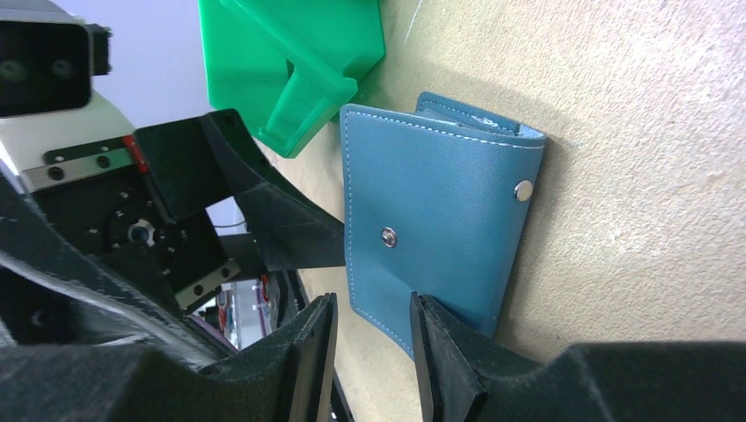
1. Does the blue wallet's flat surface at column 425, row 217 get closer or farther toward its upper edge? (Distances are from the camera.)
closer
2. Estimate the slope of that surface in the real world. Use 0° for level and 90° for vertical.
18°
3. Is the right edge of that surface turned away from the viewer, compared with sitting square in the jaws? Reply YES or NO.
NO
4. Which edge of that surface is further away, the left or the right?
left
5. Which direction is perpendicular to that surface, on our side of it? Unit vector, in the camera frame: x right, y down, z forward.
x=-0.75, y=0.30, z=-0.59
